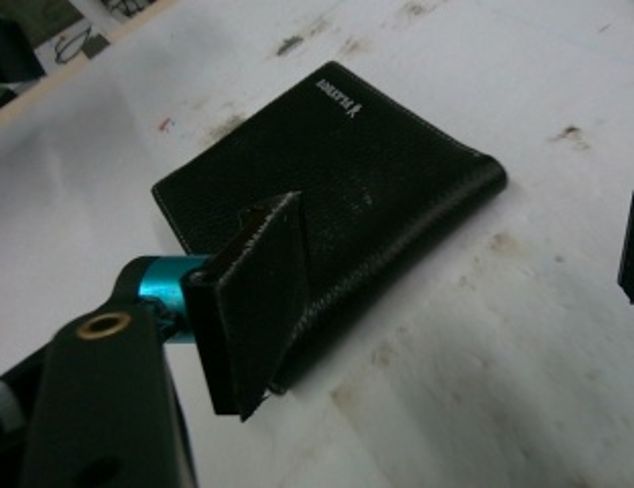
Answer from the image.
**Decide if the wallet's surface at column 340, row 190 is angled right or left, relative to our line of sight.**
Left

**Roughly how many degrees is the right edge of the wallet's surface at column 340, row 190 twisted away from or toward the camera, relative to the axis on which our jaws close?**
Toward by 15 deg

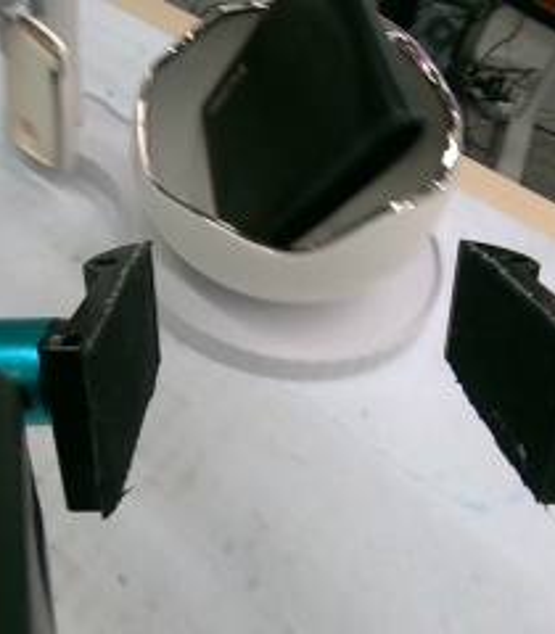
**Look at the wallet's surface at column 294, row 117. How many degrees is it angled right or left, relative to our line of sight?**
Left by 57 deg

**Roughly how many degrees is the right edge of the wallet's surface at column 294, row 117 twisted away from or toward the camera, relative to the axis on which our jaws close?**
Toward by 58 deg

